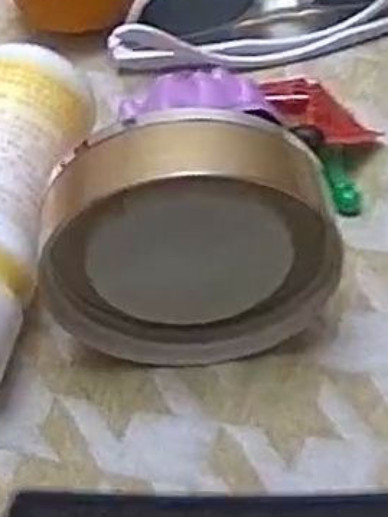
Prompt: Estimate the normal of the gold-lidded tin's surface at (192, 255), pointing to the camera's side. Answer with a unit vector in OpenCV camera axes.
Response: (0.13, 0.78, -0.61)

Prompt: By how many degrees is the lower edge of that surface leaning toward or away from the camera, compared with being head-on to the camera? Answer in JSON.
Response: {"direction": "away", "degrees": 52}

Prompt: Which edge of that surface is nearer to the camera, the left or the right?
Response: left

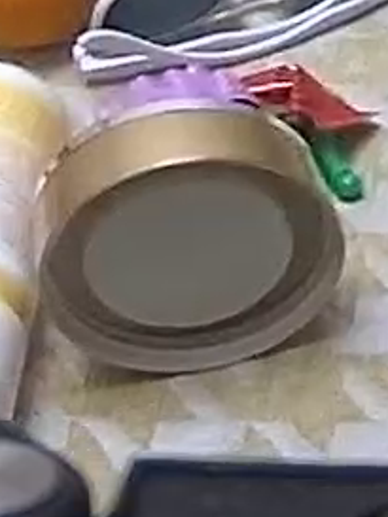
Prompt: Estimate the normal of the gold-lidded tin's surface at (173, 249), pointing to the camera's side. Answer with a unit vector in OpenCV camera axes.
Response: (0.20, 0.72, -0.66)

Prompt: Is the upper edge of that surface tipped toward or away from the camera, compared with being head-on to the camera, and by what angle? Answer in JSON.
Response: {"direction": "toward", "degrees": 47}

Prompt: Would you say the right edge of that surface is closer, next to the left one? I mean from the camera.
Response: no

